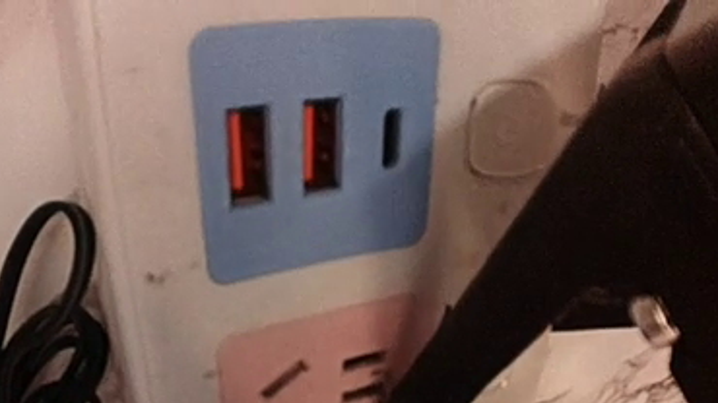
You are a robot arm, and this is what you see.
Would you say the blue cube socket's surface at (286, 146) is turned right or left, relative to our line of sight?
Right.
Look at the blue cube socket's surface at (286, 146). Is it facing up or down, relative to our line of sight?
Down.
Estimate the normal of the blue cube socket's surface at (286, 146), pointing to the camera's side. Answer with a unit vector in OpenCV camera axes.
x=0.46, y=0.33, z=-0.82
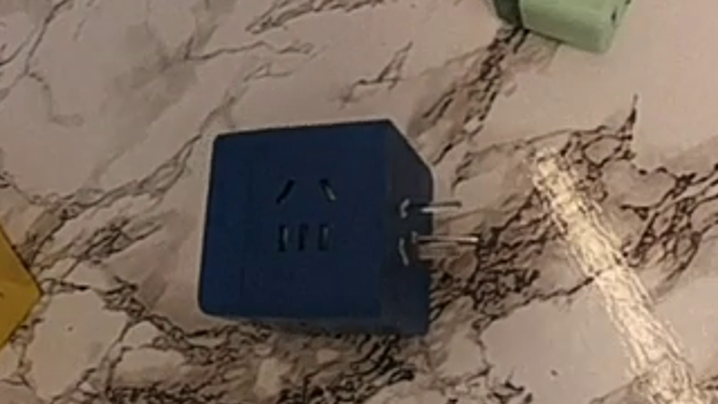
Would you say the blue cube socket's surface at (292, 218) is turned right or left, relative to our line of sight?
Left.
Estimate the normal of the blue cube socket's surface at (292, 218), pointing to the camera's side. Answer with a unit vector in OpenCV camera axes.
x=-0.32, y=-0.23, z=-0.92
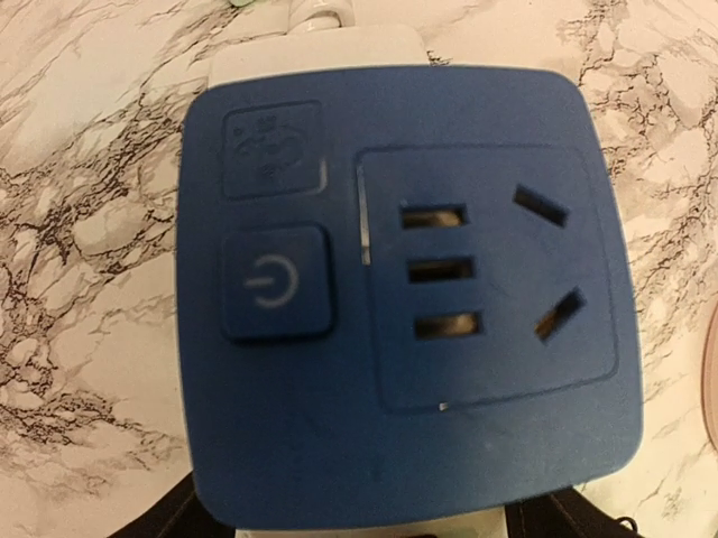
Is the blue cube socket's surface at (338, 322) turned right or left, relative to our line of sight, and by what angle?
Left by 3 degrees.
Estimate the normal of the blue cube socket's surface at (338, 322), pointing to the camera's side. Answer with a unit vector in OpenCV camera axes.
x=-0.01, y=-0.13, z=-0.99
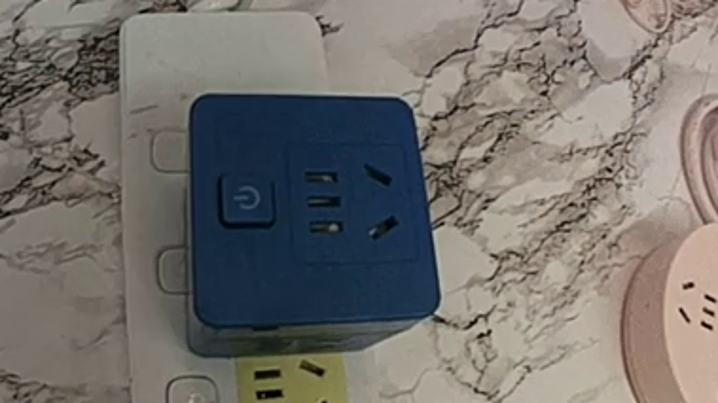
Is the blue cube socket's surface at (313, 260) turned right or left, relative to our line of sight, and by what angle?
Right by 12 degrees.
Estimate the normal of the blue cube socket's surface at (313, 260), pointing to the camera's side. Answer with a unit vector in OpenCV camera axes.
x=0.26, y=-0.33, z=-0.91
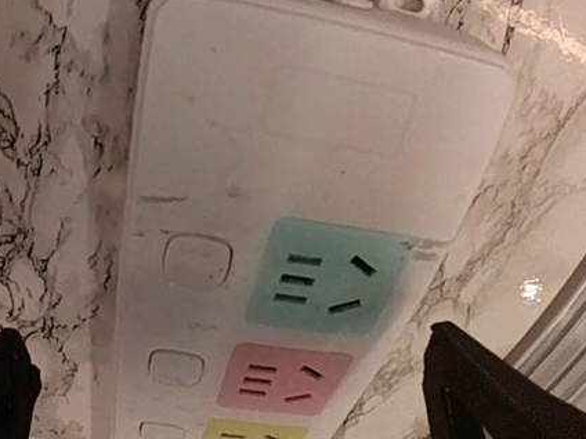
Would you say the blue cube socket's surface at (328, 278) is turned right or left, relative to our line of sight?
Right.
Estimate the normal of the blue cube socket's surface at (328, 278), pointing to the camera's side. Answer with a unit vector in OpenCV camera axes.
x=0.08, y=0.57, z=-0.82
